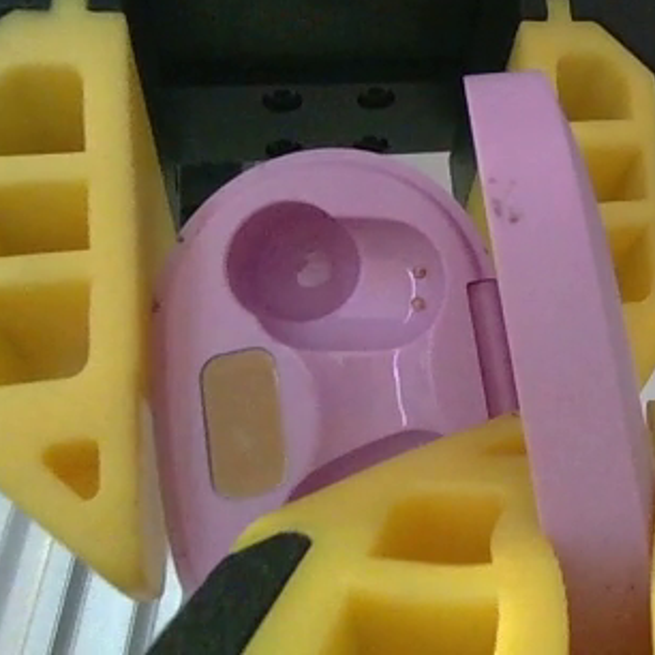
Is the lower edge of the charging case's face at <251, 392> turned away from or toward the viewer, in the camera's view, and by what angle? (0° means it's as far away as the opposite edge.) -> 4 deg away
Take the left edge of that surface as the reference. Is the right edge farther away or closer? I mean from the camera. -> Closer
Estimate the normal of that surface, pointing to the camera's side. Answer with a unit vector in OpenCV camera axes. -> x=-0.18, y=0.00, z=-0.98
